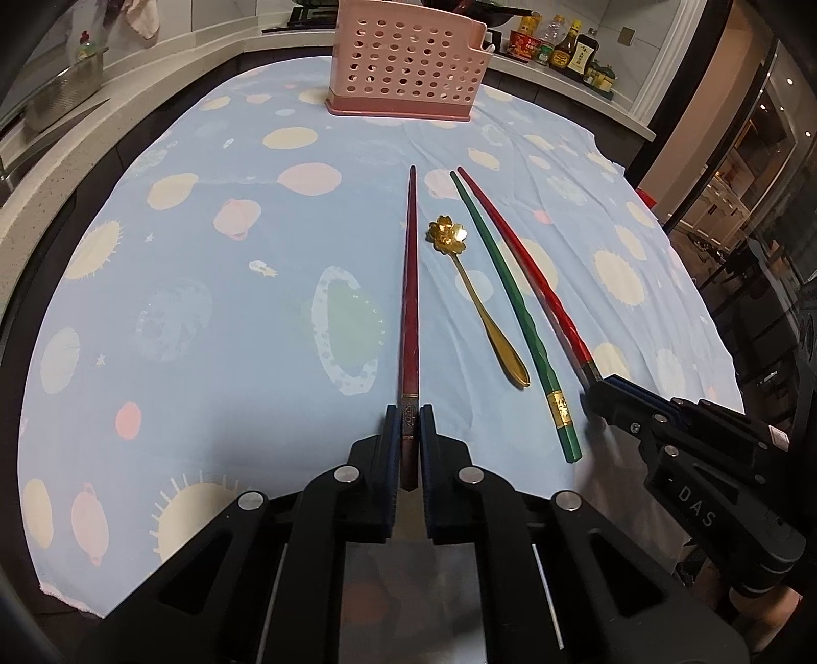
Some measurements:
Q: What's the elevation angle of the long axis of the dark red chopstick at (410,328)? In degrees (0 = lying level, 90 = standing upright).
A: 3 deg
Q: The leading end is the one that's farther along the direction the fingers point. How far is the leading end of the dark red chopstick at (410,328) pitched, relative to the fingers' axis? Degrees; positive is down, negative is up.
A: -42
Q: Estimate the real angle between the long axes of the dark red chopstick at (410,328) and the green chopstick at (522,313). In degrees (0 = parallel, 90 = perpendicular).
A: 13 deg
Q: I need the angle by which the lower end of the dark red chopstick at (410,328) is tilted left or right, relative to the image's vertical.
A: left by 1 deg
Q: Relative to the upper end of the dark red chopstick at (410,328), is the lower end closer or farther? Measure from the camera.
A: closer
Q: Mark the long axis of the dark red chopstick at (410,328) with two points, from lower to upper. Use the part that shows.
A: (408,490) and (412,165)
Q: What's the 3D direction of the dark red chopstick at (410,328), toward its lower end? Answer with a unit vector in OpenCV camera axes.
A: [-0.01, 0.84, -0.55]
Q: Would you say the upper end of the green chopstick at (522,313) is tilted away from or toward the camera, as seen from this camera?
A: away from the camera
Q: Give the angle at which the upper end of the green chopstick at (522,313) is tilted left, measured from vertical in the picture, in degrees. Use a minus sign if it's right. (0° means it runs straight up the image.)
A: 23
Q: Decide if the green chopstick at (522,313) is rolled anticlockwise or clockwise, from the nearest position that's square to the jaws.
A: anticlockwise
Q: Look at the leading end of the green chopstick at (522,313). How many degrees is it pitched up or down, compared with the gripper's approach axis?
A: up by 46 deg
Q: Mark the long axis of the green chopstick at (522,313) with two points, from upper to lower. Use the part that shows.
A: (451,171) and (575,462)
